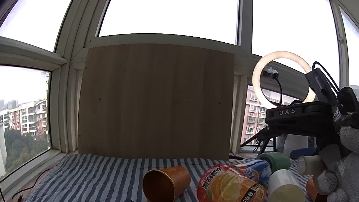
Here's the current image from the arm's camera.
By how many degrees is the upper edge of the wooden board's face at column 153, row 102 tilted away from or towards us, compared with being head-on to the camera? away from us by 8 deg
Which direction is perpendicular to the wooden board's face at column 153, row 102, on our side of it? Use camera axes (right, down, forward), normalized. (0.10, -0.14, -0.98)
